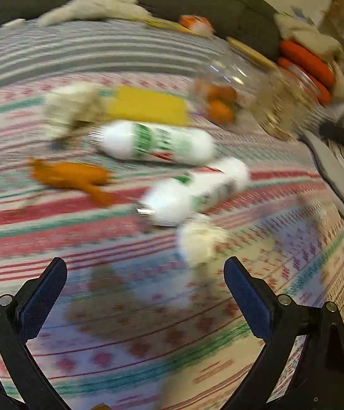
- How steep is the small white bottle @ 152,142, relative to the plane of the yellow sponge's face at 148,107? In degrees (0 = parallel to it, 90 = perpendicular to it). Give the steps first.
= Ends: left 89,137; right 214,152
Axis, right to left (right, down, forward): x=-0.97, y=-0.08, z=-0.24
Other normal: x=0.31, y=-0.40, z=-0.86
Result: 3 deg
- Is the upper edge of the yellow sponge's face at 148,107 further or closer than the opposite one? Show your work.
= Normal (right, down, forward): x=0.31, y=-0.40, z=-0.86
Result: further
